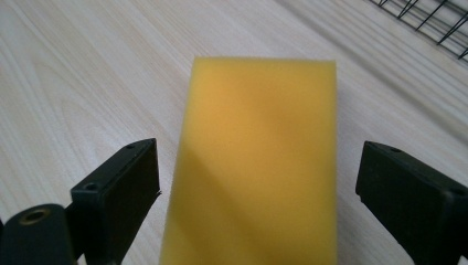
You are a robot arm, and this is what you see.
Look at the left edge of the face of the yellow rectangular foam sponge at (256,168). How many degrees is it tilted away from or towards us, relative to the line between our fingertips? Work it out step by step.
Normal (right, down, forward): [-0.11, -0.27, -0.96]
Line between the fingertips: [1.00, 0.01, 0.01]
Result: Away by 7°
